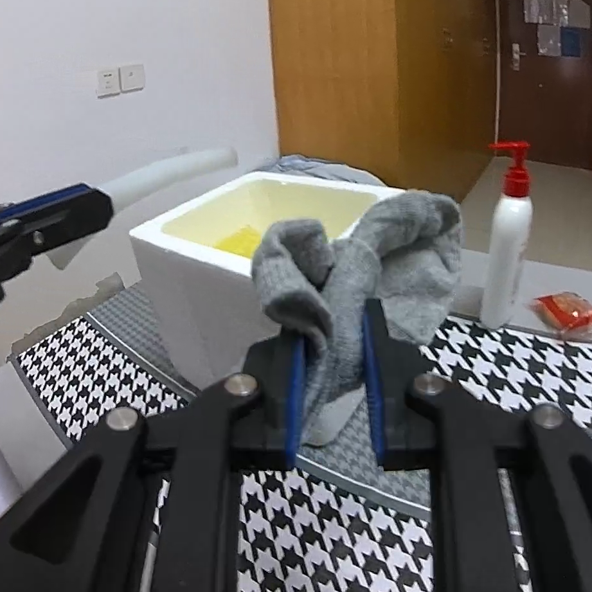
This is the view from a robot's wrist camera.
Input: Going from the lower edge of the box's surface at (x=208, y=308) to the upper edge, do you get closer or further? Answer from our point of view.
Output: closer
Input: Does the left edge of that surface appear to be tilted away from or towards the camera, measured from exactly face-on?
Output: away
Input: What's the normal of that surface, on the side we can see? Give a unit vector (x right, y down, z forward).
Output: (-0.54, 0.52, -0.66)
